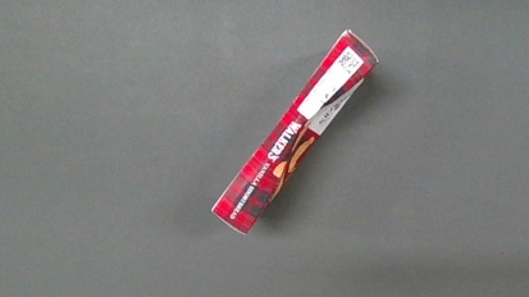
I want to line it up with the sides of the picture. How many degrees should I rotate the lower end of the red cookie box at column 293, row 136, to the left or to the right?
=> Turn it to the right by 37 deg.
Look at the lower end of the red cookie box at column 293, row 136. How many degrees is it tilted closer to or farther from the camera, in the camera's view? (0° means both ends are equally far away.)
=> Farther from the camera by 5 deg.
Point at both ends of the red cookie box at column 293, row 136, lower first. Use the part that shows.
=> column 227, row 224 and column 363, row 42
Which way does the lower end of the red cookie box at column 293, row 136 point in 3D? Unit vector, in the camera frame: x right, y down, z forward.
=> x=-0.60, y=0.79, z=0.14
